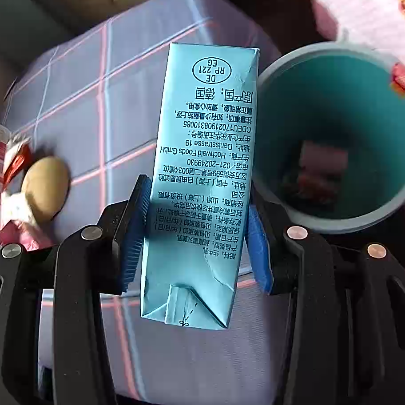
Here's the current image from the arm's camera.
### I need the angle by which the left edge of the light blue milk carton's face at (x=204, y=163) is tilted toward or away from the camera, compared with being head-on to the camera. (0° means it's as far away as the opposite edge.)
7° away

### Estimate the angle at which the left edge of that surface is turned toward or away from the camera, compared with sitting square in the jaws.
10° away

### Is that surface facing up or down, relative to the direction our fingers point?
Up

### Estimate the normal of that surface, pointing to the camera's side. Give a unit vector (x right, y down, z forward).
[-0.14, 0.10, -0.99]

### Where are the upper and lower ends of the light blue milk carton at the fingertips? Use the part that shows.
(x=213, y=43) and (x=182, y=327)

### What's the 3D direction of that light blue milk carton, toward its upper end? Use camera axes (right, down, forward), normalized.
[0.10, -0.99, -0.10]

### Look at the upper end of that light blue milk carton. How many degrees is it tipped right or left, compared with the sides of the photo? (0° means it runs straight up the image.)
6° right

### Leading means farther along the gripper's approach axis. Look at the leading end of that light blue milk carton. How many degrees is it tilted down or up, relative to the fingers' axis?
63° up

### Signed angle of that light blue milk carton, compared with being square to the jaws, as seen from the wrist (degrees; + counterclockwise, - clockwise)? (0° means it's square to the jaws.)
-7

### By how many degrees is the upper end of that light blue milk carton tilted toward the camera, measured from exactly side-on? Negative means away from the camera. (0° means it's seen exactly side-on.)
3

